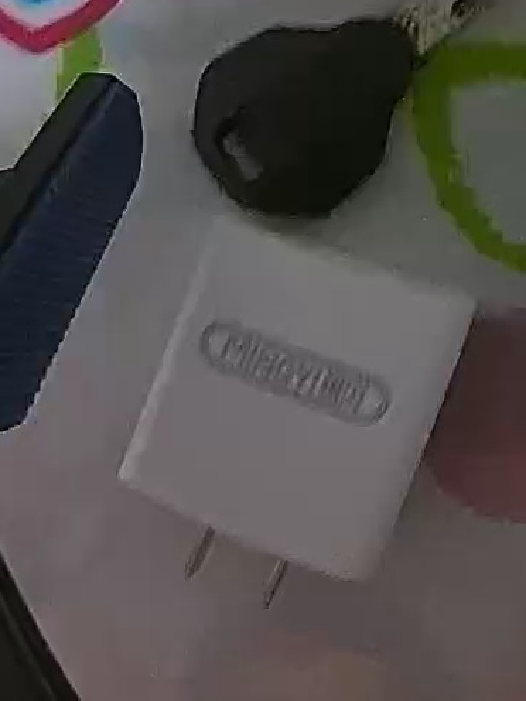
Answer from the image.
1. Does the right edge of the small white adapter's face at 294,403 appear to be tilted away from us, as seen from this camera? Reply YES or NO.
NO
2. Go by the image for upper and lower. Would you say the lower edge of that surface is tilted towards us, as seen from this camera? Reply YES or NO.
NO
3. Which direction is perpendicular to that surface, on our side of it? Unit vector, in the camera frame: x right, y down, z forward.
(-0.25, 0.12, -0.96)
